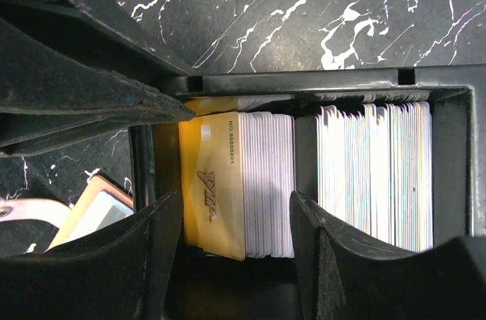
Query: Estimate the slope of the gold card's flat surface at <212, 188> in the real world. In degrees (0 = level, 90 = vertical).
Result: 30 degrees
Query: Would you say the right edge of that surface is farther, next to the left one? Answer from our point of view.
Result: No
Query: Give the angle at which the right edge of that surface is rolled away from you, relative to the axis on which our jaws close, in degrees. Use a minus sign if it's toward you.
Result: -34
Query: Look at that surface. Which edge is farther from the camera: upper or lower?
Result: Lower
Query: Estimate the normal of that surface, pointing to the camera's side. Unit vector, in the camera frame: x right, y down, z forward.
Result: x=-0.56, y=0.09, z=-0.82
